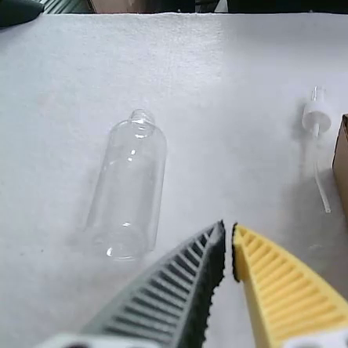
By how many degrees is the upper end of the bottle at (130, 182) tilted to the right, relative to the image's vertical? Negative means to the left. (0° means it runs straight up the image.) 9
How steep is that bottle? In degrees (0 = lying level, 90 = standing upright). 0 degrees.
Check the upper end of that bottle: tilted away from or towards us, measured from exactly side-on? Away.
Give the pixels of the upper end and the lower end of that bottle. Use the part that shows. (142, 109) and (117, 259)
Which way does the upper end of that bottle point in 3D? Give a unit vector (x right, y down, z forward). [0.04, -0.76, 0.64]
